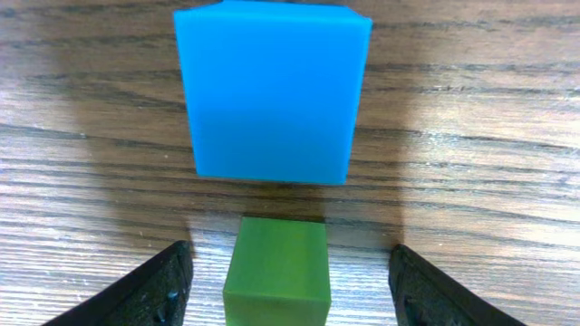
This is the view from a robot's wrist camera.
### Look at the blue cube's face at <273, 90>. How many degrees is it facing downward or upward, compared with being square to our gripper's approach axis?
Down by 3°

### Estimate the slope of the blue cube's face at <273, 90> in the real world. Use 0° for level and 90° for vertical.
1°

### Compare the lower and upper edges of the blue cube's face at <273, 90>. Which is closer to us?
Upper

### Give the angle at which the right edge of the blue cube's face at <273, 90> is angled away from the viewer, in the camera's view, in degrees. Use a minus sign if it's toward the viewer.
-6

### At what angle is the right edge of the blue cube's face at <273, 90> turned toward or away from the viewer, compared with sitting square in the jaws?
Toward by 2°

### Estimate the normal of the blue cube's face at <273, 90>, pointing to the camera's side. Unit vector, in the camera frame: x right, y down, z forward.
(-0.06, 0.50, -0.86)

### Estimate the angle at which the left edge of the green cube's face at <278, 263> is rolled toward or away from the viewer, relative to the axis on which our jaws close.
Toward by 2°

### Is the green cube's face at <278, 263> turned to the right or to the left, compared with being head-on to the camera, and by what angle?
Right by 3°

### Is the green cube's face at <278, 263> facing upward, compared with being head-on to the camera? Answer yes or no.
Yes

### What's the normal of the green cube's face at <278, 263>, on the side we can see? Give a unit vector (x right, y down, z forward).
(0.06, -0.85, -0.53)

